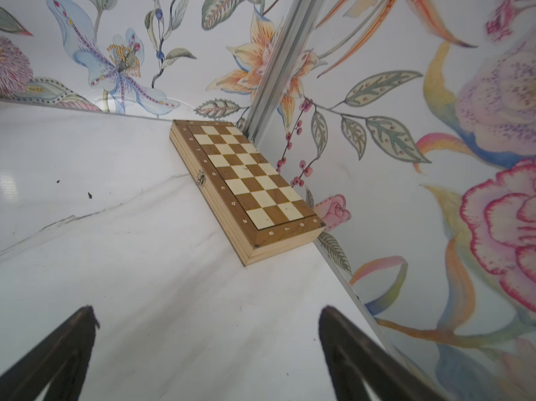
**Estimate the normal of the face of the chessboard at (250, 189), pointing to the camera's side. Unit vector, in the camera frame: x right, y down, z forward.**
(0.42, -0.70, -0.57)

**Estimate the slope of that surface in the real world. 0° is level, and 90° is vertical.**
1 degree

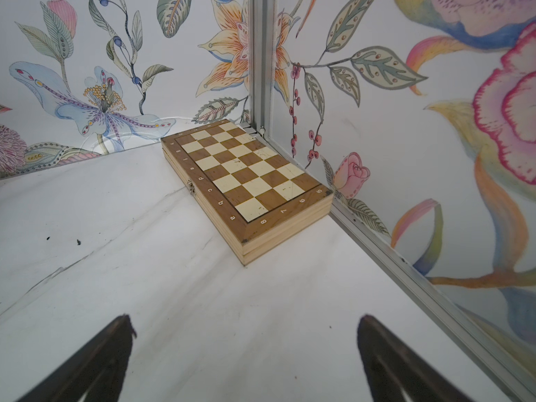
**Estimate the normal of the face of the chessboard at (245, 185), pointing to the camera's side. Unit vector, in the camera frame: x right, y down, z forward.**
(0.03, -0.75, -0.66)

